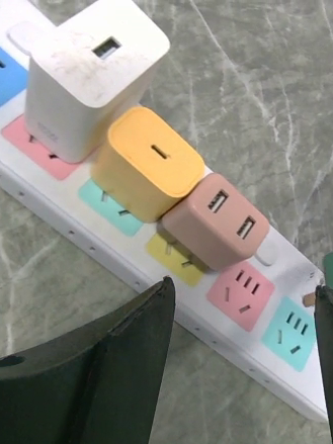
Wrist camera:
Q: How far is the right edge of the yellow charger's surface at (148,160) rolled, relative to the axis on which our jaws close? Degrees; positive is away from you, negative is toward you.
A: 31
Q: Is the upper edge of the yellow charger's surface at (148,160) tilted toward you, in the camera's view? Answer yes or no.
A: No.
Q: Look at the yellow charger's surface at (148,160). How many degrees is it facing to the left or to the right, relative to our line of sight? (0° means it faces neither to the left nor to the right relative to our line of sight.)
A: 17° to the right.
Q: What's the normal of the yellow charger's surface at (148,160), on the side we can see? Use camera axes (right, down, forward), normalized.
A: [0.30, -0.27, -0.91]
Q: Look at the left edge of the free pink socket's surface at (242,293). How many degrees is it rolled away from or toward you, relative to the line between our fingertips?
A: 32° toward me.
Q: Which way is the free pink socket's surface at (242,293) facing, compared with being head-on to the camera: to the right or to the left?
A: To the right.
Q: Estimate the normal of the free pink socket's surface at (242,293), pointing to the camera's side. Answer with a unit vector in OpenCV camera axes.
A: [0.33, -0.27, -0.91]
